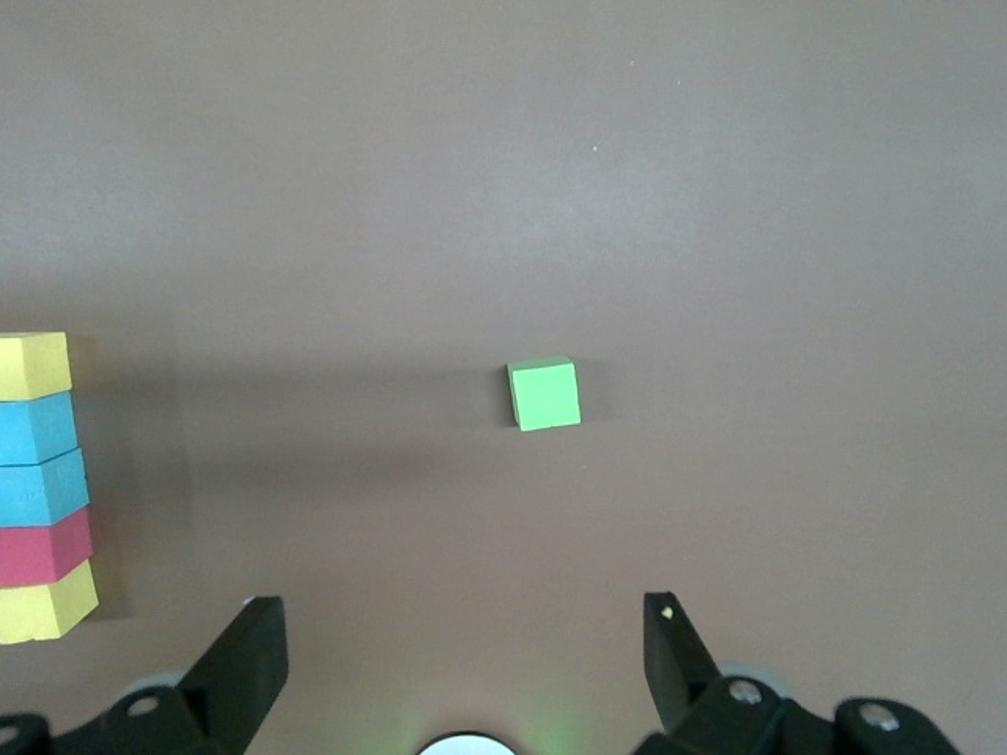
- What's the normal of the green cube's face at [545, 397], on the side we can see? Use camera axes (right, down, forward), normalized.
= x=0.02, y=0.16, z=-0.99
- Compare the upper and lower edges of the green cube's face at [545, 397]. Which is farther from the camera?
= lower
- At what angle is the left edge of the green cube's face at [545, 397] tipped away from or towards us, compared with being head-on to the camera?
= 5 degrees towards
